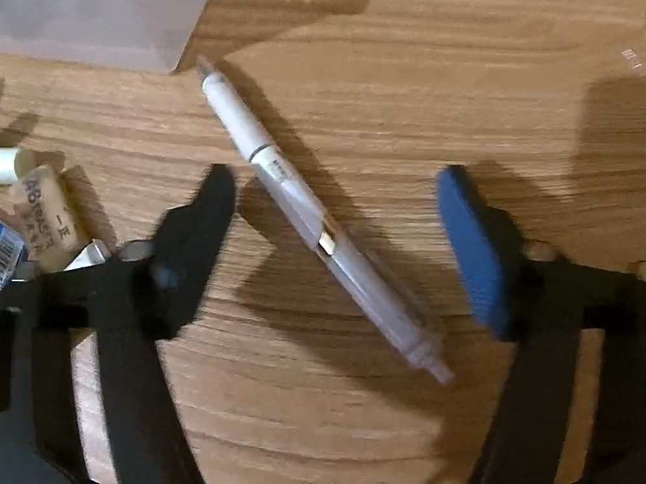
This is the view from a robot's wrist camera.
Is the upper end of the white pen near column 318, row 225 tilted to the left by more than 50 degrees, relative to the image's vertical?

No.

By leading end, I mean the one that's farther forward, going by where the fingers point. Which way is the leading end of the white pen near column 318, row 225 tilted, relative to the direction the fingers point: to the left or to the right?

To the left.

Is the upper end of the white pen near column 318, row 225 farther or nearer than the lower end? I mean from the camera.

Farther.

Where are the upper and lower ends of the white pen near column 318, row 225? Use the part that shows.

column 197, row 59 and column 453, row 376

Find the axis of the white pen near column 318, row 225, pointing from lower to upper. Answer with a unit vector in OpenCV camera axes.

(-0.60, -0.77, 0.21)

